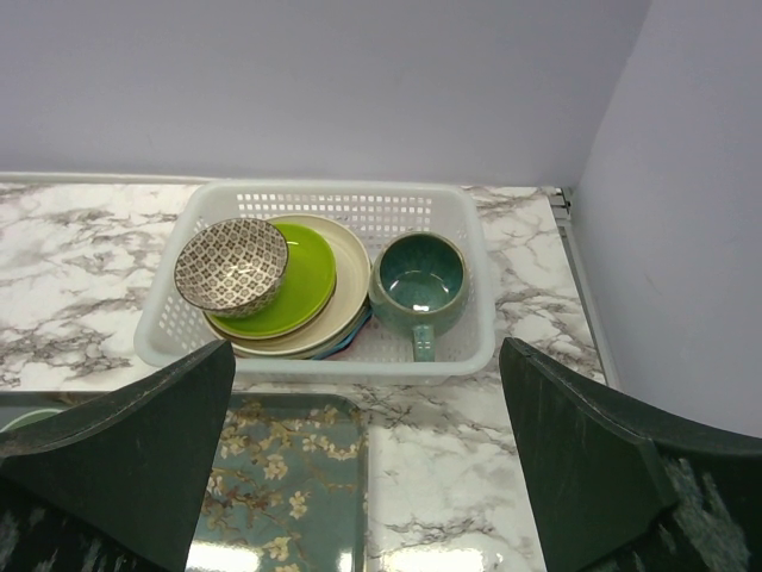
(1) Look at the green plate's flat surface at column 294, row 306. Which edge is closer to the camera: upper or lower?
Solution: The lower edge.
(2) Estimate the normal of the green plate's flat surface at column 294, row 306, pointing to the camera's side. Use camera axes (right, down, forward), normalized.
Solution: [-0.07, -0.57, -0.82]
